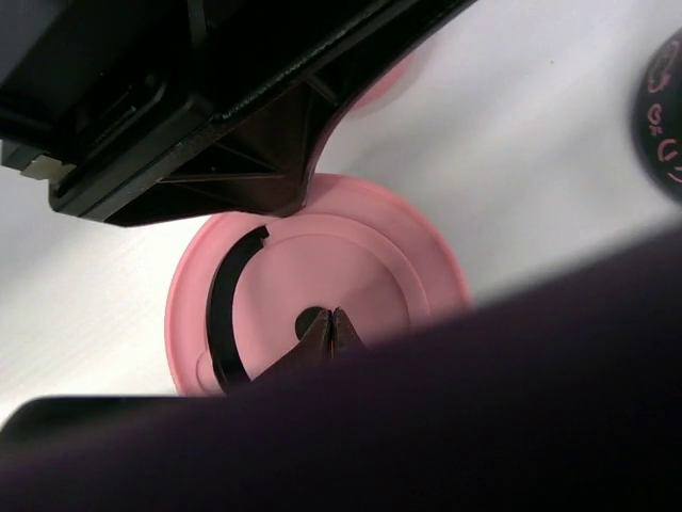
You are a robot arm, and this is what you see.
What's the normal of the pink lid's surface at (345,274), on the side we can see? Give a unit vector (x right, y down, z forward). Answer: x=-0.09, y=-0.03, z=-1.00
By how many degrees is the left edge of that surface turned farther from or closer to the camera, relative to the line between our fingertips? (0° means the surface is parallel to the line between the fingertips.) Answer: Farther from the camera by 6 degrees
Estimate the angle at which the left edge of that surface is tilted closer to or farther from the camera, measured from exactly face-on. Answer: Farther from the camera by 4 degrees
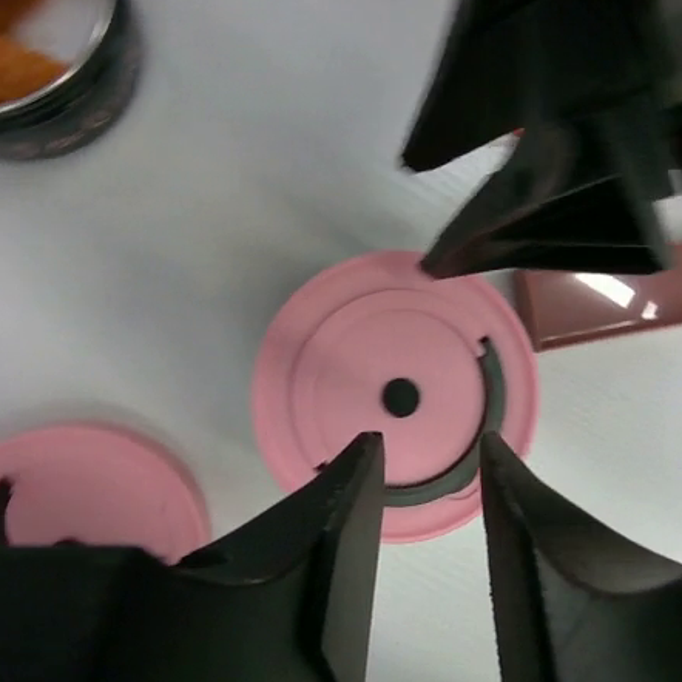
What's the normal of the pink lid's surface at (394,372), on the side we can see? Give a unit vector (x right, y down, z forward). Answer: x=0.11, y=0.01, z=-0.99
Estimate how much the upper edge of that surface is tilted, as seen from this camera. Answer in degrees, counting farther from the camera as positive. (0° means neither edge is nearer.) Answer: -3
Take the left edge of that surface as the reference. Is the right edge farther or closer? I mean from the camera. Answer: Farther
